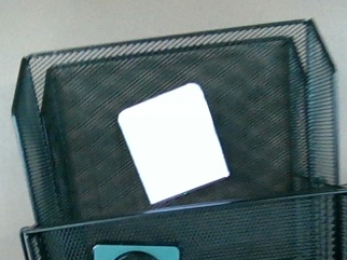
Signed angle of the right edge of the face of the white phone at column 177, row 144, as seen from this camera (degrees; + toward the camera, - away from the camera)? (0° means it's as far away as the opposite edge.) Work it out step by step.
Normal (right, down, forward): x=0.00, y=-0.02, z=-1.00
Result: 0
